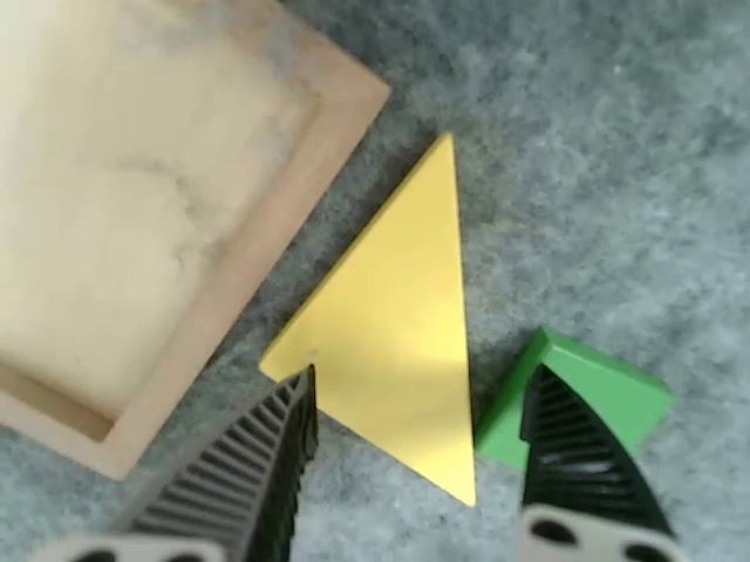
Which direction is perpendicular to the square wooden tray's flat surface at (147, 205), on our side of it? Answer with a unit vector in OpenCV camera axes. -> [0.00, 0.42, -0.91]
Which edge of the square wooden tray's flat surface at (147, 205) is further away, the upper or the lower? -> lower
